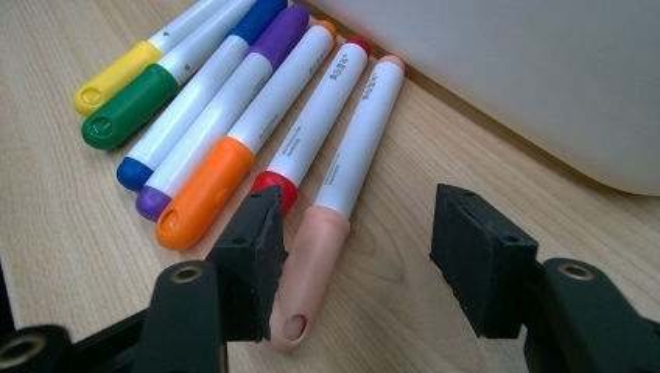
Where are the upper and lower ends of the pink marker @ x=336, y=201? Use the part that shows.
x=395, y=57 and x=274, y=349
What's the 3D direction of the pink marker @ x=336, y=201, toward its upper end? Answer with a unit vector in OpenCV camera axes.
(0.35, -0.81, 0.47)
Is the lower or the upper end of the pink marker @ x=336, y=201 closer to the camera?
Lower
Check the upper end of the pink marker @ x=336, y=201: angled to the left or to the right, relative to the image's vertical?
Right
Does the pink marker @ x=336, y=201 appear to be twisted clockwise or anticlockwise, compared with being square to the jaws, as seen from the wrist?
Clockwise
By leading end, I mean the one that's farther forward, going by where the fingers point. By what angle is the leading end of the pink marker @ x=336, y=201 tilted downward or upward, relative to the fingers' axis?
Up by 42 deg
